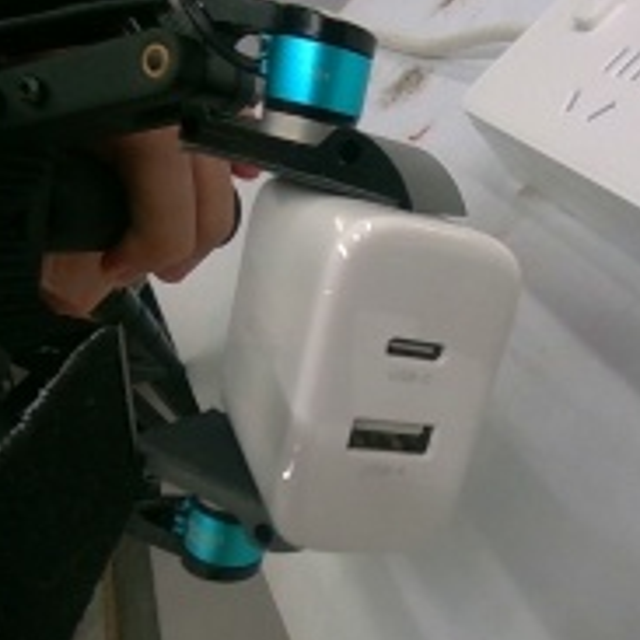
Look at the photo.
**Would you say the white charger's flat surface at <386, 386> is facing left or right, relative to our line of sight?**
Right

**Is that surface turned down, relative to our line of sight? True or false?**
True

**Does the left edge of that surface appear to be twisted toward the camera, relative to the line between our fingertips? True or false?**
True

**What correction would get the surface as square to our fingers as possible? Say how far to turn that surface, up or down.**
Turn it 5° up

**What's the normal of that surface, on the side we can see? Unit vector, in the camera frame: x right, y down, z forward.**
(0.14, 0.28, -0.95)

